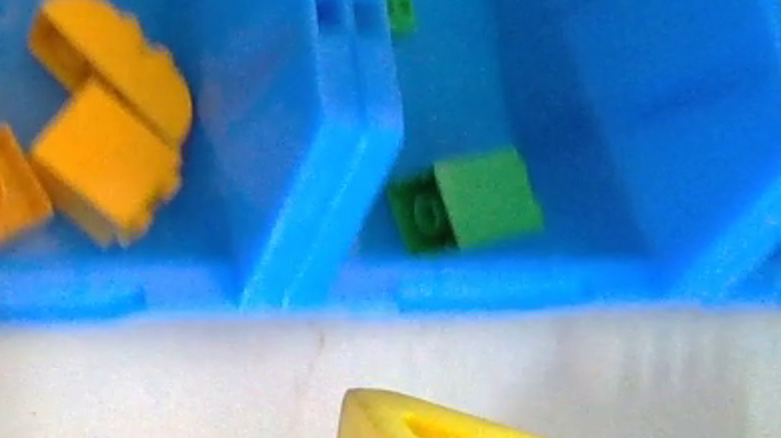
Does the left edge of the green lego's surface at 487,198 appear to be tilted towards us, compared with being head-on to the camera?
yes

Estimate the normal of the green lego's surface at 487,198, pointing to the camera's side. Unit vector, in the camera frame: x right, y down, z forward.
x=0.54, y=-0.17, z=-0.82

